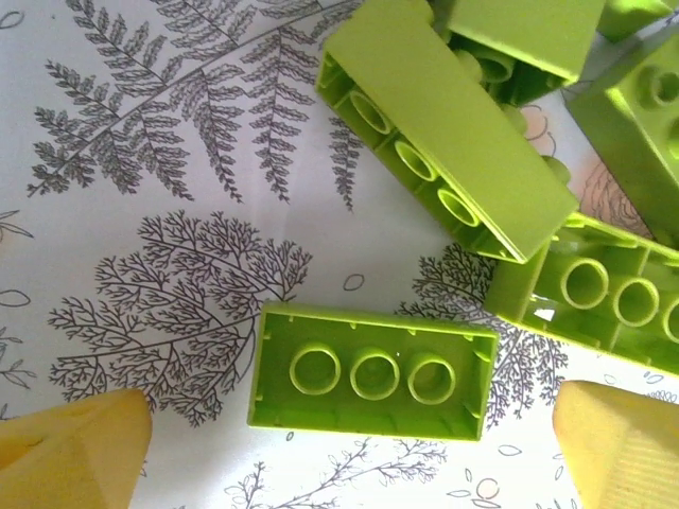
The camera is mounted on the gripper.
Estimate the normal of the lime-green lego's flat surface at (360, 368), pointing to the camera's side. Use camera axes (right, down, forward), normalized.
x=0.12, y=0.06, z=-0.99
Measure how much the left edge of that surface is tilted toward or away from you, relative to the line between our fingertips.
8° toward
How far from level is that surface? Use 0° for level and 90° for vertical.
2°
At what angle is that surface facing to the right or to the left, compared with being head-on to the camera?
10° right
